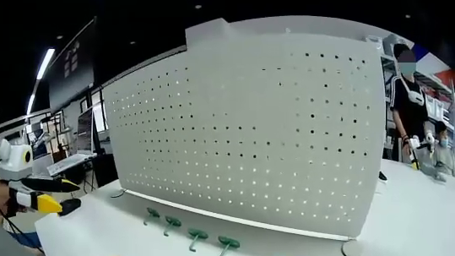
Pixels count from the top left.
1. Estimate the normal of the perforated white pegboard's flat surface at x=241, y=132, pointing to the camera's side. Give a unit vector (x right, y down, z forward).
(-0.39, 0.13, -0.91)
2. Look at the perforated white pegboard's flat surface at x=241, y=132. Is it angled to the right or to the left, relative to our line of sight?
left
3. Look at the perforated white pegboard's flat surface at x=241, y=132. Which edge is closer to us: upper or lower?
upper
